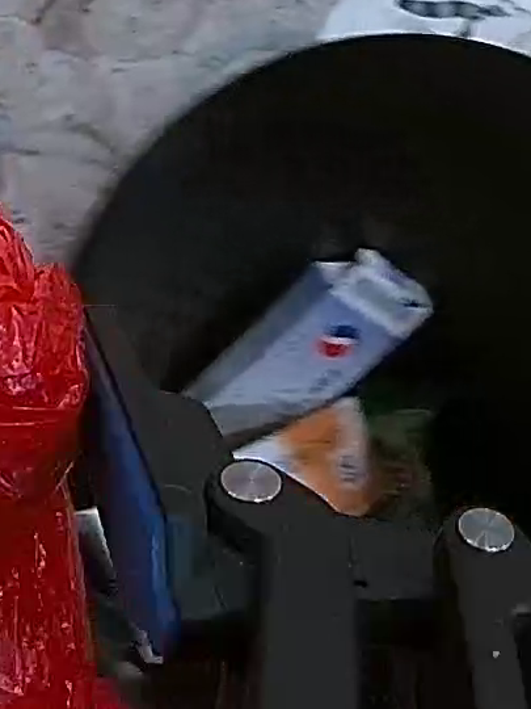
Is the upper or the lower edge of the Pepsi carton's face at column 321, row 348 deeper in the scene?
the lower edge
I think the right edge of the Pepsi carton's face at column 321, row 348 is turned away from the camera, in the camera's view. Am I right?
yes
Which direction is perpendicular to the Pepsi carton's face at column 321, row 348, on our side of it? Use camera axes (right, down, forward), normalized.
(0.12, 0.64, -0.76)
